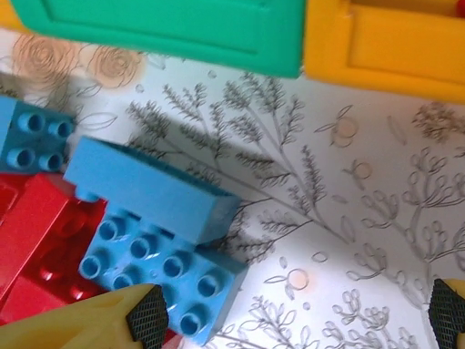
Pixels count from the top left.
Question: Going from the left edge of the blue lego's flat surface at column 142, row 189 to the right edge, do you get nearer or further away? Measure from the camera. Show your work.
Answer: Normal (right, down, forward): (-0.31, -0.06, -0.95)
Result: nearer

